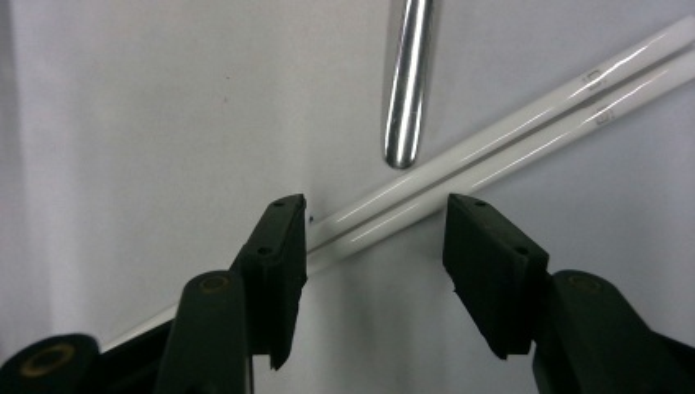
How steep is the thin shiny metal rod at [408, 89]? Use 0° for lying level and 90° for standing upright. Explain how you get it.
Ends: upper [418, 0]; lower [398, 168]
Axis, lower to upper (right, down, forward): [0.11, -0.99, -0.07]
Up: [-0.10, 0.04, -0.99]
Result: 1°.

